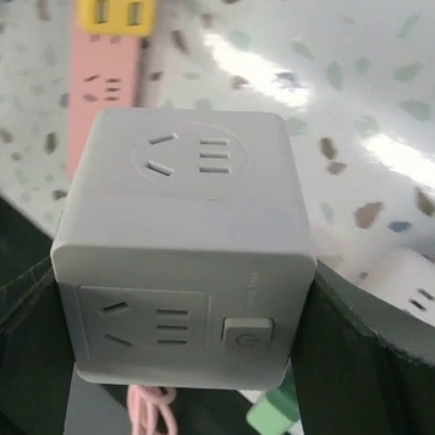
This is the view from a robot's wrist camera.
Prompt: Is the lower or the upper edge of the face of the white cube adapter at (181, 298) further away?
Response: Lower

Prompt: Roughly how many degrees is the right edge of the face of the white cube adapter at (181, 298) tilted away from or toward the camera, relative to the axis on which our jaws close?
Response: 2° toward

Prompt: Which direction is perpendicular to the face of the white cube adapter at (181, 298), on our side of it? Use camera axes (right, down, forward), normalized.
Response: (0.01, 0.62, -0.78)

